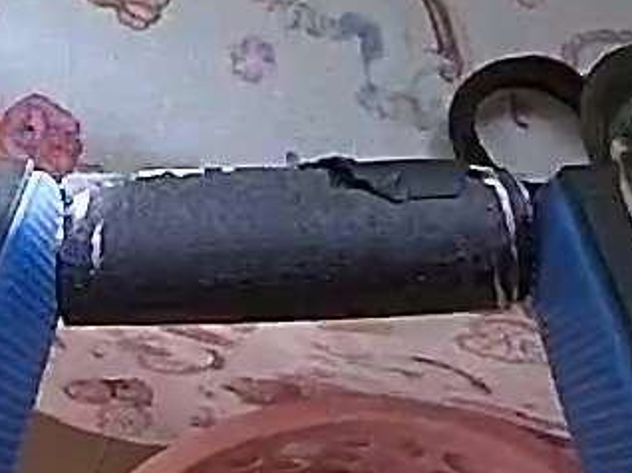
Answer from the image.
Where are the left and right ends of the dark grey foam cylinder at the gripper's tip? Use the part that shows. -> column 56, row 257 and column 535, row 228
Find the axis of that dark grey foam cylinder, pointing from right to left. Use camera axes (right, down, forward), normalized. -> [-1.00, 0.06, 0.00]
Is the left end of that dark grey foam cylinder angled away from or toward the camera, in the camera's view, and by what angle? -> 1° away
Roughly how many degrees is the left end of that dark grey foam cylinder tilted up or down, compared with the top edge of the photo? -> 4° down
